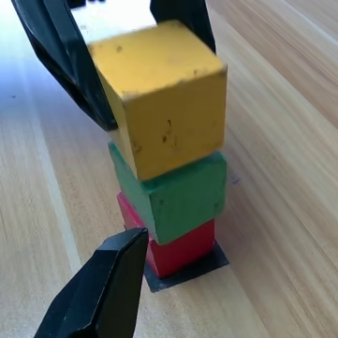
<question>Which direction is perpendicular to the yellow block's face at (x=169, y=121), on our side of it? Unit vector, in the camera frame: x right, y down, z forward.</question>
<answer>(0.43, 0.56, -0.71)</answer>
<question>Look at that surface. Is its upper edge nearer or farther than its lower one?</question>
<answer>nearer</answer>
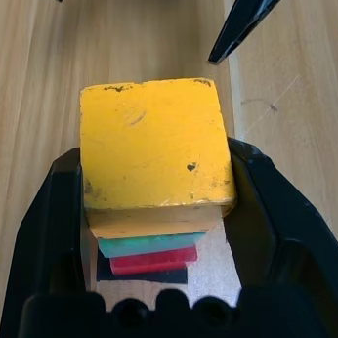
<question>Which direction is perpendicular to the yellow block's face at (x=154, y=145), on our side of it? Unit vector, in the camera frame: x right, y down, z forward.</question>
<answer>(0.07, -0.35, -0.93)</answer>
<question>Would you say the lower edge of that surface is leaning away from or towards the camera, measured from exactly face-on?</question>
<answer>towards</answer>
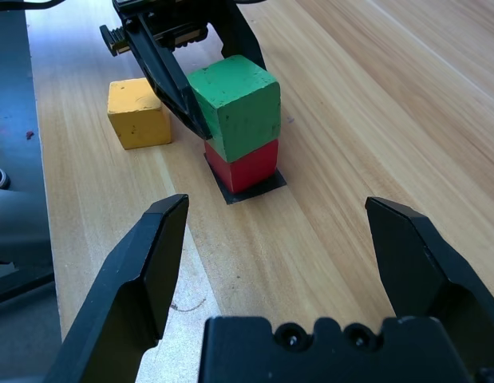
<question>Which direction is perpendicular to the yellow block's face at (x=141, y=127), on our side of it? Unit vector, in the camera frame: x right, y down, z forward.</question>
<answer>(0.15, 0.78, -0.60)</answer>
